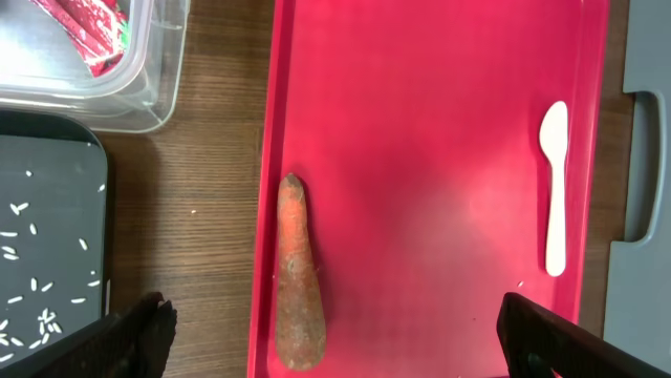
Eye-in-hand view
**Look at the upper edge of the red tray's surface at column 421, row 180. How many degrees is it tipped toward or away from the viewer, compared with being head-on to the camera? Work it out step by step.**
Normal (right, down, forward): [0.30, 0.04, -0.95]
Result: Toward by 1 degree

